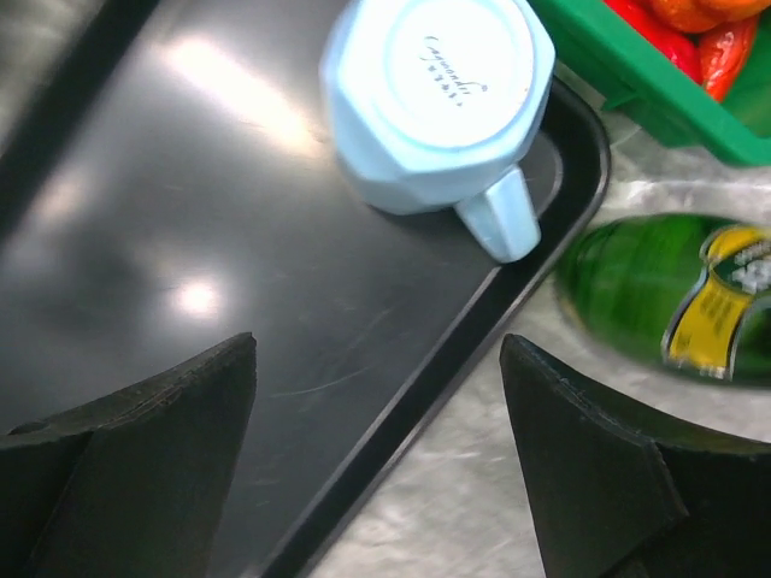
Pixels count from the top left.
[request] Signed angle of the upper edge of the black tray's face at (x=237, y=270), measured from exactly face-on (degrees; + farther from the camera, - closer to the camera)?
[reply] -7
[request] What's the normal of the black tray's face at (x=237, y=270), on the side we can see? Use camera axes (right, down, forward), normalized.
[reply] [0.04, 0.15, -0.99]
